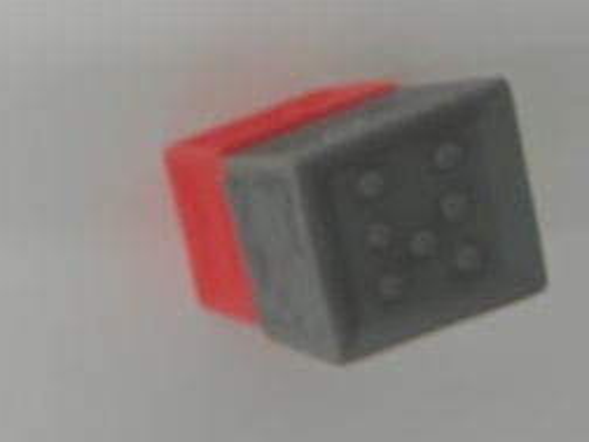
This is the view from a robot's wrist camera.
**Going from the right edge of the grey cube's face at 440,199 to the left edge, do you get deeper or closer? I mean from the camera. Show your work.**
Normal (right, down, forward): [0.38, 0.05, -0.92]
Result: closer

